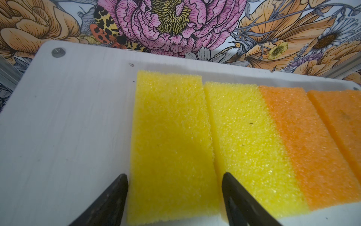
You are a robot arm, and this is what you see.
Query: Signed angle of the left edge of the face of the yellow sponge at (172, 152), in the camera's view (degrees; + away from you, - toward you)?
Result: -8
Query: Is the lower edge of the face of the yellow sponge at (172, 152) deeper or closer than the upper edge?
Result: Closer
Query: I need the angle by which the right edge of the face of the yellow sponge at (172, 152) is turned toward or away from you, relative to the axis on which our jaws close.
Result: Away by 9 degrees
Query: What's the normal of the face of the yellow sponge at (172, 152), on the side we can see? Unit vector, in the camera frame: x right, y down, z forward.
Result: (0.19, -0.44, -0.88)
